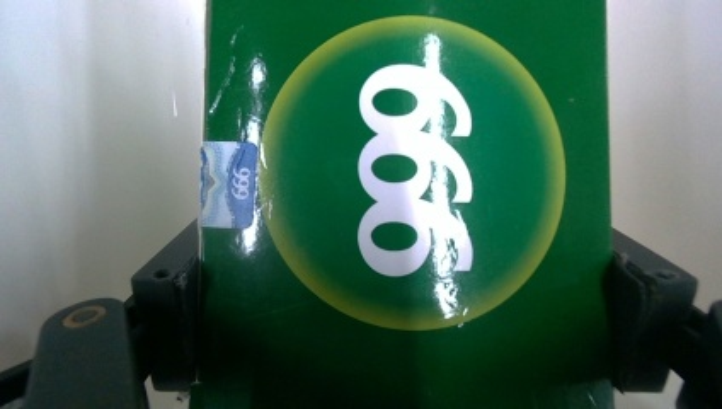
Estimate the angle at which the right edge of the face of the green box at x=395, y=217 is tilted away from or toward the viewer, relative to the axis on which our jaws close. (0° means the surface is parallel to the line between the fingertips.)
Away by 1 deg
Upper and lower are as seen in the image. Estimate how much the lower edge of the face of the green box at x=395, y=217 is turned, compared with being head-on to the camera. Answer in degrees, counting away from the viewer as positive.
2
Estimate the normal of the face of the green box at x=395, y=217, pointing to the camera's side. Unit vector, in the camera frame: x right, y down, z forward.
(0.02, 0.01, -1.00)
